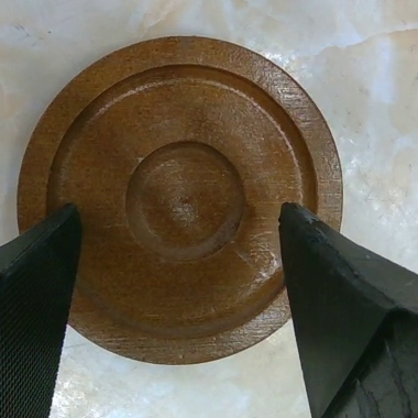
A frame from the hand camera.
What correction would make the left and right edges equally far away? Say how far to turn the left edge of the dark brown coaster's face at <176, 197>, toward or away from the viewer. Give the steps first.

Normal (right, down, forward): x=0.17, y=0.16, z=-0.97
Result: turn it away from the viewer by 6°

